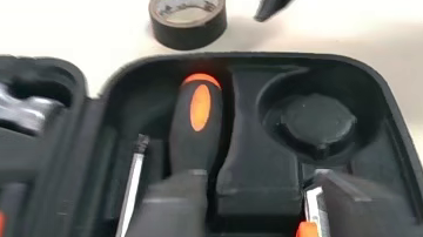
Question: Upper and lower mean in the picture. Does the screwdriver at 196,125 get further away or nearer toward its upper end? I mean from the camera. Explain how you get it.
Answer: Ends: upper 204,74; lower 188,175
Axis, lower to upper (right, down, forward): x=0.09, y=-0.73, z=0.67
Result: Further away.

